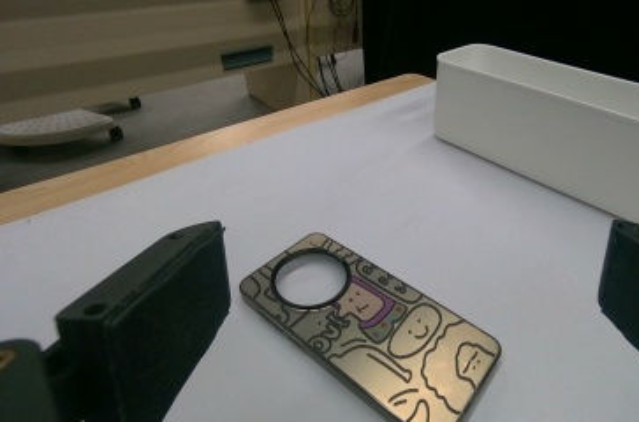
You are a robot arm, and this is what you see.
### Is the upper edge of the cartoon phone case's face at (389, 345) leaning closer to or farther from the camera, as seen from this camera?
Farther

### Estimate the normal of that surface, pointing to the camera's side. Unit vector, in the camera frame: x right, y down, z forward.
x=-0.07, y=-0.78, z=-0.63

